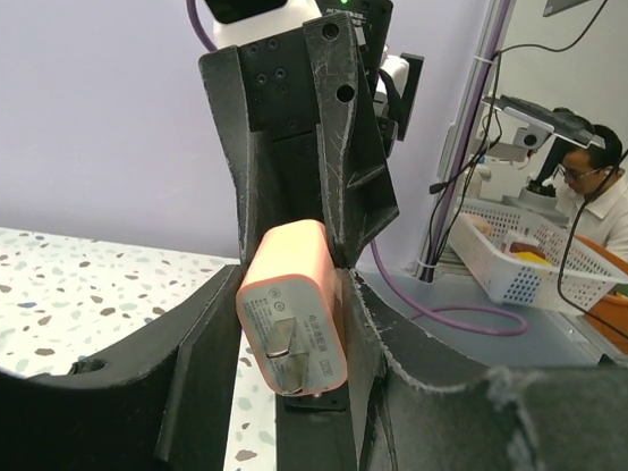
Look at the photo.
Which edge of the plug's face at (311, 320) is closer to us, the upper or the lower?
upper

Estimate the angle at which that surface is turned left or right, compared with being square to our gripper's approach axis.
3° left

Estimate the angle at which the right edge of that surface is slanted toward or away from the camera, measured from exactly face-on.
3° toward

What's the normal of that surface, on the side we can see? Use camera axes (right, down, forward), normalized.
x=-0.04, y=0.32, z=-0.94

